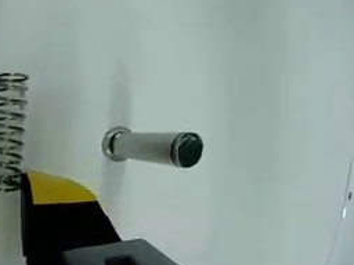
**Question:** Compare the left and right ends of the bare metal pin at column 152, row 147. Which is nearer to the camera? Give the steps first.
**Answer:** Ends: right column 202, row 151; left column 102, row 142
Axis, left to right (right, down, forward): [0.58, 0.01, -0.81]
Result: Right.

